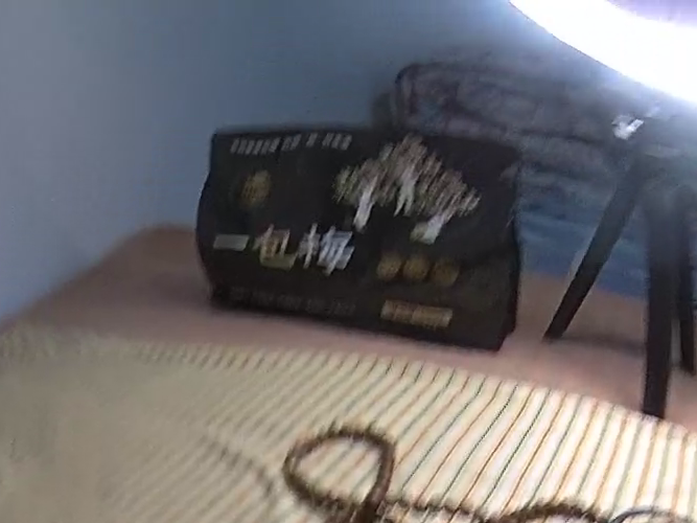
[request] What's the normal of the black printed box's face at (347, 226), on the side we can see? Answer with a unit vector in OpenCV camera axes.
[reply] (-0.38, -0.19, -0.91)
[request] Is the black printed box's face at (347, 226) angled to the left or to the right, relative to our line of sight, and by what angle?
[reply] 23 degrees to the left
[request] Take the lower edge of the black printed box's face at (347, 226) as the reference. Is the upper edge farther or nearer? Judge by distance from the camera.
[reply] Farther
